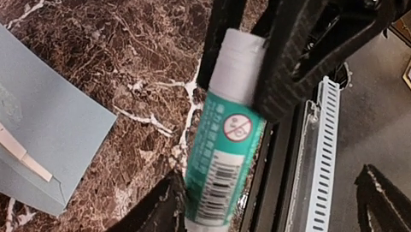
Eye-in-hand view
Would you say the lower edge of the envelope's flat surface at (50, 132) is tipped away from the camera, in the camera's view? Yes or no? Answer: no
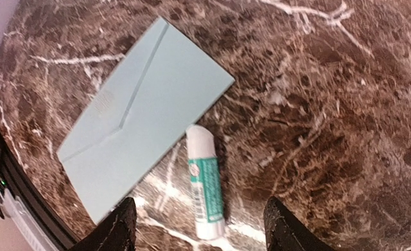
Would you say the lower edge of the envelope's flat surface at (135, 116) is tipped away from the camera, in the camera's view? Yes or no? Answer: no
